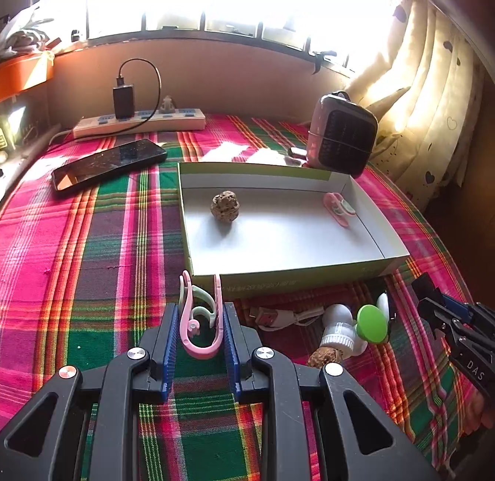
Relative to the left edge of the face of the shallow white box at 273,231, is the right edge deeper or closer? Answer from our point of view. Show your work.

Normal (right, down, forward): [0.22, -0.66, -0.72]
Result: deeper

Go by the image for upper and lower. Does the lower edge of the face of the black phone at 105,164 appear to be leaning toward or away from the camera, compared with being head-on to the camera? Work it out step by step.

Normal (right, down, forward): [0.22, -0.67, -0.71]
Result: toward the camera

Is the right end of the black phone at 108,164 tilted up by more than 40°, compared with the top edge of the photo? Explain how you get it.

Ends: right 165,146; left 54,186
Result: no

